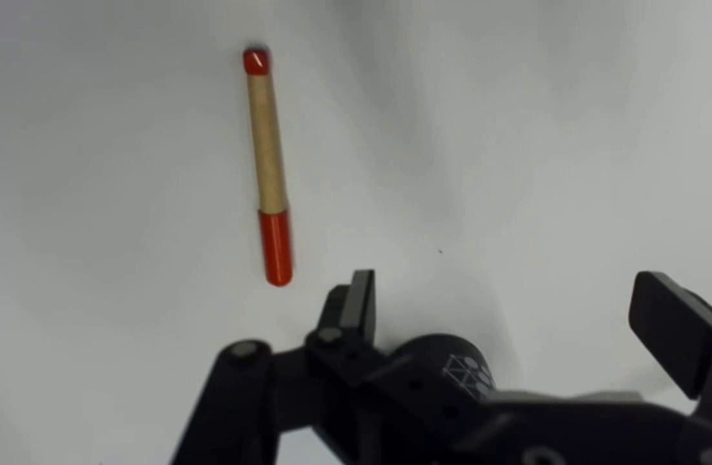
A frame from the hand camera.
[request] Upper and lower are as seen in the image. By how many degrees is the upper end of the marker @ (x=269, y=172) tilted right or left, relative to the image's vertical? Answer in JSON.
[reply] {"direction": "left", "degrees": 5}
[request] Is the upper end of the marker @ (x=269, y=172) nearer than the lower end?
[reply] yes
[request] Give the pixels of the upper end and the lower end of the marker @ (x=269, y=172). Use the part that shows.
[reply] (x=258, y=49) and (x=280, y=286)
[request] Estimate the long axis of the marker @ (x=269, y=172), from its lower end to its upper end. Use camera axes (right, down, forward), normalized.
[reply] (-0.02, -0.93, -0.36)
